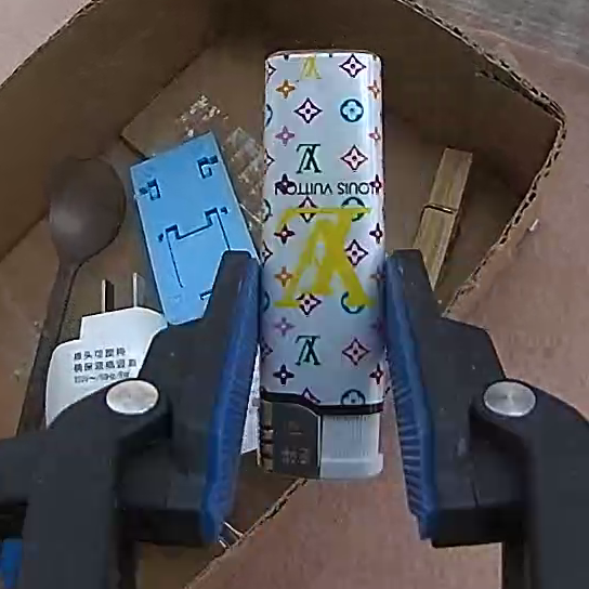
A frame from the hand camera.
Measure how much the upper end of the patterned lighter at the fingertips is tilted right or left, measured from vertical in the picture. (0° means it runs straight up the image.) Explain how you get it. Ends: upper [330, 50]; lower [314, 477]
Result: Right by 2 degrees.
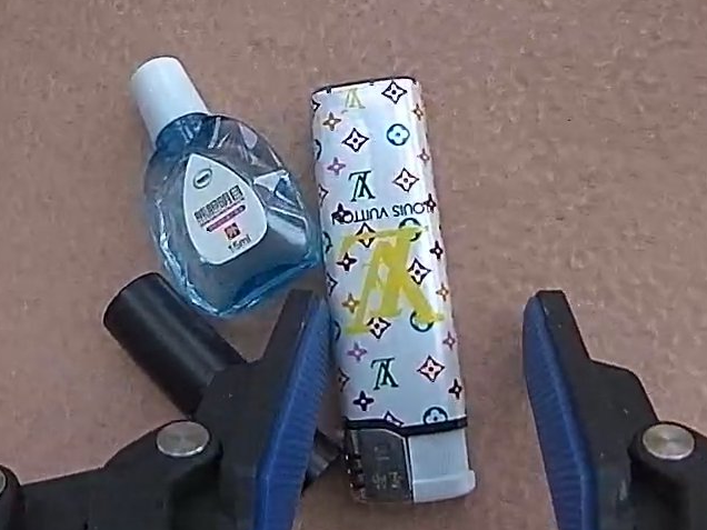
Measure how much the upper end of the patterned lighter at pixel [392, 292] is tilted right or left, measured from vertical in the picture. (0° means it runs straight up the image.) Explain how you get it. Ends: upper [372, 79]; lower [415, 503]
Result: Left by 6 degrees.
